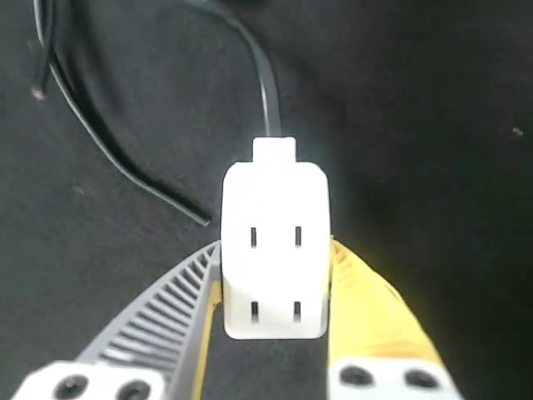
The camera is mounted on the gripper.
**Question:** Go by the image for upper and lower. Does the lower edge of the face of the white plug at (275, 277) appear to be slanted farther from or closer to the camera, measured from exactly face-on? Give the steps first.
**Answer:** Normal (right, down, forward): [-0.01, 0.14, -0.99]
Result: farther

